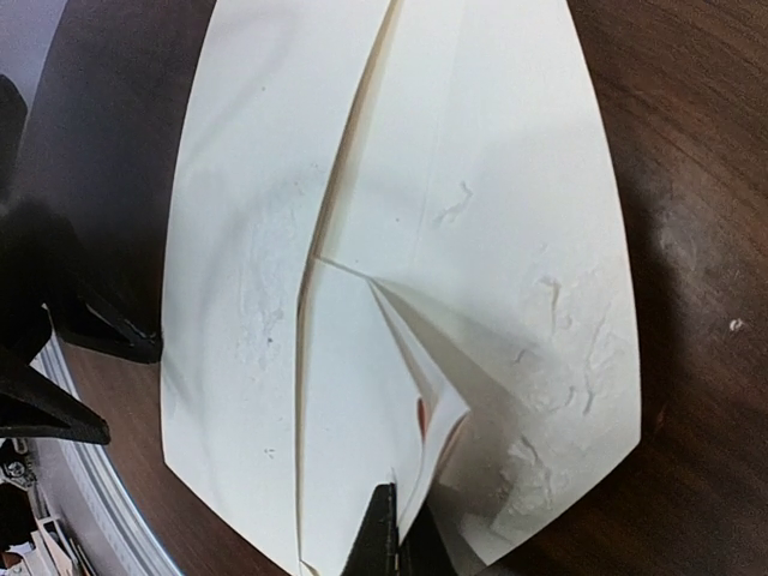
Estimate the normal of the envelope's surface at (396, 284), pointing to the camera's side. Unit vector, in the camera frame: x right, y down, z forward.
(-0.52, 0.05, -0.86)
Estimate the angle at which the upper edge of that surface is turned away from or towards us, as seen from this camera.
3° towards us
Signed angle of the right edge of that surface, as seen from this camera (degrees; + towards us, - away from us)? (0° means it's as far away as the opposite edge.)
29
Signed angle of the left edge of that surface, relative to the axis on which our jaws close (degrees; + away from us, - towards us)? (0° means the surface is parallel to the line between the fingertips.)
30
